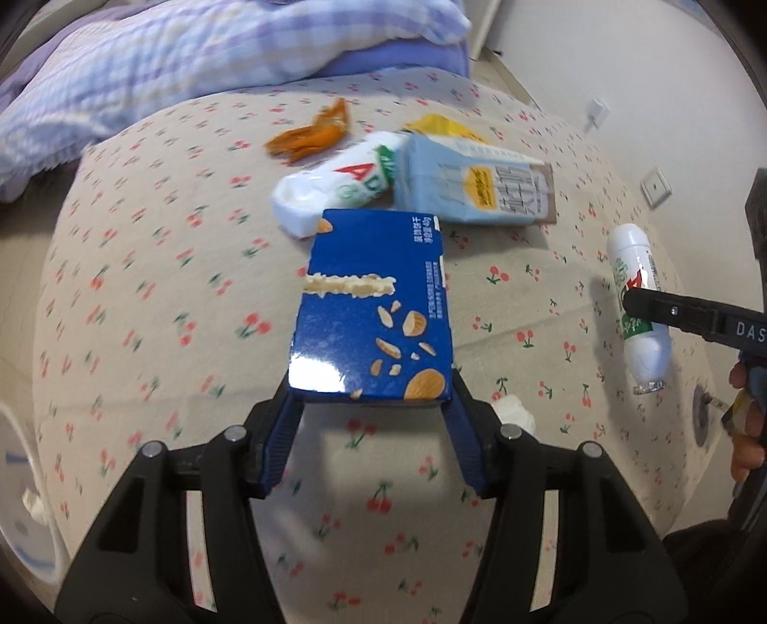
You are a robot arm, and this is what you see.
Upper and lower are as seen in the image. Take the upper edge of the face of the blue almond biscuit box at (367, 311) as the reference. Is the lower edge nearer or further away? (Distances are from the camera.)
nearer

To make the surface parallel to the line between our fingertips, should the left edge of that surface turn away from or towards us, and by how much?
turn it away from us by 2 degrees

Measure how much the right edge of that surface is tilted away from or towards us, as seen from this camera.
away by 3 degrees

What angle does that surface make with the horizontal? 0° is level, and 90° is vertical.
7 degrees

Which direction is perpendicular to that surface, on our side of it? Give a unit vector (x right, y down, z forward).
[0.09, -0.44, -0.89]

